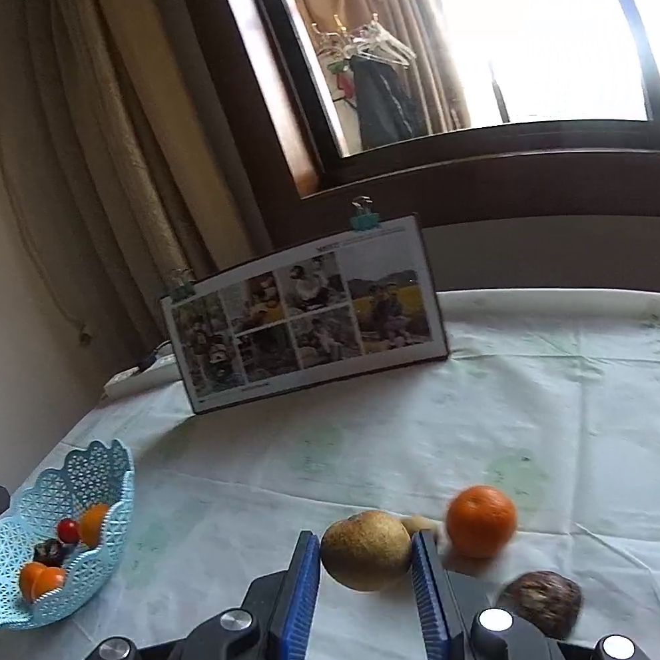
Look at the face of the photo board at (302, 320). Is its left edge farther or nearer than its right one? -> Farther.
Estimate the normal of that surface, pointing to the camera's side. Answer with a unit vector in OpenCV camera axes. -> x=-0.23, y=0.11, z=-0.97
